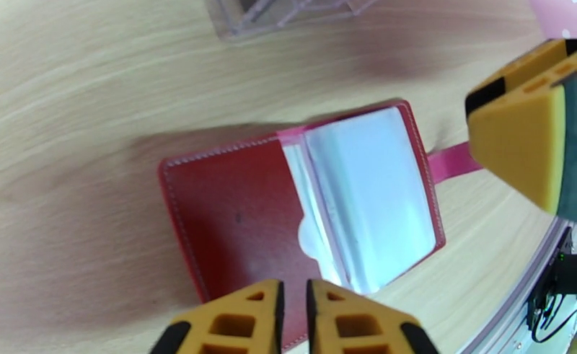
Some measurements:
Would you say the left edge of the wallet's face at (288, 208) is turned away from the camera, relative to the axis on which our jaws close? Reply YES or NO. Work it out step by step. Normal (right, down, forward): x=0.37, y=-0.05, z=-0.93
Line between the fingertips: x=1.00, y=0.00, z=0.00
Result: NO
